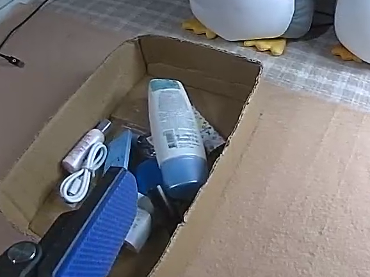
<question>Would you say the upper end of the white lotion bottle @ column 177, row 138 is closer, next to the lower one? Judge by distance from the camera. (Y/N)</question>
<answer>N</answer>
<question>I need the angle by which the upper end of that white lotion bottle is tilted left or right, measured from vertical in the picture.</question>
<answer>left by 13 degrees</answer>
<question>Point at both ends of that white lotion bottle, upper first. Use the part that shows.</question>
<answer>column 163, row 77 and column 192, row 198</answer>
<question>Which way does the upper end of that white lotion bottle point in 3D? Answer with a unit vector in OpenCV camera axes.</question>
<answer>(-0.19, -0.75, 0.63)</answer>
